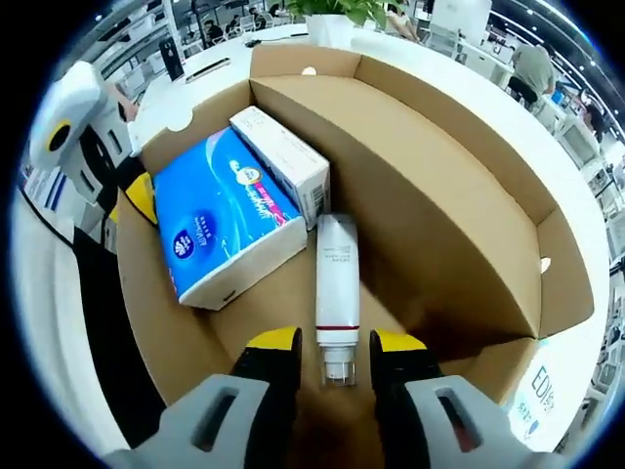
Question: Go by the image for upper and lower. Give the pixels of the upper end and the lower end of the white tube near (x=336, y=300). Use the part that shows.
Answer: (x=334, y=213) and (x=337, y=385)

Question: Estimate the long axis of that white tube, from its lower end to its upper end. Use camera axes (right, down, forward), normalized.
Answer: [0.01, -0.94, 0.34]

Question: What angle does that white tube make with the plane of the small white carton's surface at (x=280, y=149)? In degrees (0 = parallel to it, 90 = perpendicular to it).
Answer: 3°.

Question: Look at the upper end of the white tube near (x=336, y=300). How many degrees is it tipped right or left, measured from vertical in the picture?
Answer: Left by 1°.

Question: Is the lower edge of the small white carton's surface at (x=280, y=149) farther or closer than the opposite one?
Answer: Closer.

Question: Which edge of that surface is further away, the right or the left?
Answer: The left edge.

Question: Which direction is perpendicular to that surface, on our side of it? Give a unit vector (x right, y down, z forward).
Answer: [-0.12, -0.39, -0.91]

